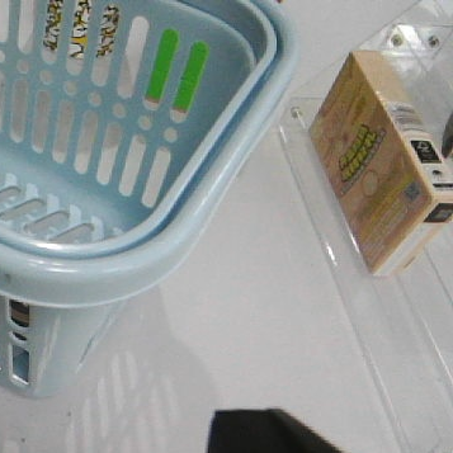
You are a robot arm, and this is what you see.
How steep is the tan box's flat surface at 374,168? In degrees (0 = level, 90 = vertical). 89°.
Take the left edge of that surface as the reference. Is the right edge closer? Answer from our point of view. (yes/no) Yes.
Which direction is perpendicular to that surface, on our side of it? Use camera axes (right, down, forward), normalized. x=-0.92, y=-0.02, z=-0.39
